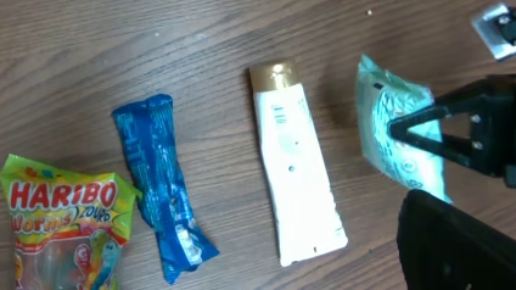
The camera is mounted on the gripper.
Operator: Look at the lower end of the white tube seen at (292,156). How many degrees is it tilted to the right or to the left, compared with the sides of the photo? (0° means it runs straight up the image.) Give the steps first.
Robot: Ends: lower (319,261); upper (268,63)
Result: Right by 14 degrees.
